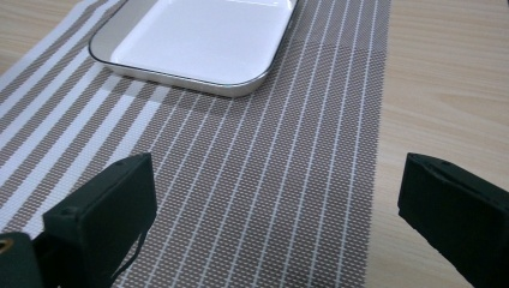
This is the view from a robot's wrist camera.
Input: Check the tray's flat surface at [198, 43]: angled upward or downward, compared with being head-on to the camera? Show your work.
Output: Normal (right, down, forward): x=-0.06, y=-0.51, z=-0.86
Result: Upward
